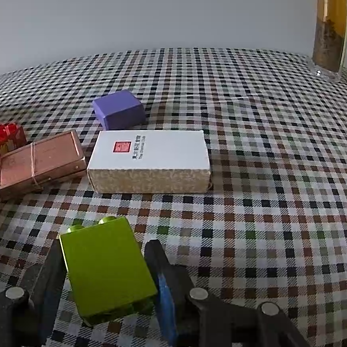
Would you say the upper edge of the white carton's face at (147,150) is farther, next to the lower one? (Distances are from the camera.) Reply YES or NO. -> YES
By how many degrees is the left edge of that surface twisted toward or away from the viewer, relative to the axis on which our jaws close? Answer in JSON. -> {"direction": "away", "degrees": 12}
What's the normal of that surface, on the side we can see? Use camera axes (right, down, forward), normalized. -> (0.00, -0.67, -0.75)
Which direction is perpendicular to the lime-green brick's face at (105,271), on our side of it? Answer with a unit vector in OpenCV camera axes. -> (0.17, -0.66, -0.73)
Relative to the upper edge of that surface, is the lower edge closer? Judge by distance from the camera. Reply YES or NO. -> YES
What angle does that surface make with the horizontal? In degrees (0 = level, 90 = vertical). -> 9°
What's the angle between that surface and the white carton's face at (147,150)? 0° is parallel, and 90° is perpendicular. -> 10°
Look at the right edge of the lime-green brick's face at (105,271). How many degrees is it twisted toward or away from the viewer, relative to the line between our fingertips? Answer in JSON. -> {"direction": "toward", "degrees": 3}
